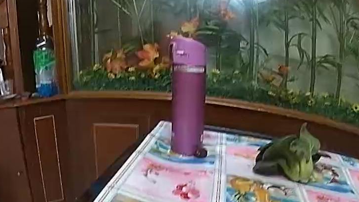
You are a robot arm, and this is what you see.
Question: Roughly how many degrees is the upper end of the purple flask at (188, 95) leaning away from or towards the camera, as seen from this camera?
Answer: 9° towards the camera

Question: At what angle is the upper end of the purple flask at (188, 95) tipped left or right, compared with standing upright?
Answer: 2° left

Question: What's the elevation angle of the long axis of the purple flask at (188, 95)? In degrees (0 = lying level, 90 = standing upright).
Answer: 87°

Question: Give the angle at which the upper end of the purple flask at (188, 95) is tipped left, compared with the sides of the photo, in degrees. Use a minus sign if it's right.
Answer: -3

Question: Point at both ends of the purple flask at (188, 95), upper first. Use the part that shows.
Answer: (190, 36) and (184, 155)

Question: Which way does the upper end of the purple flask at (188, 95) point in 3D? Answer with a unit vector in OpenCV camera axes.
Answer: x=0.06, y=-0.98, z=-0.18

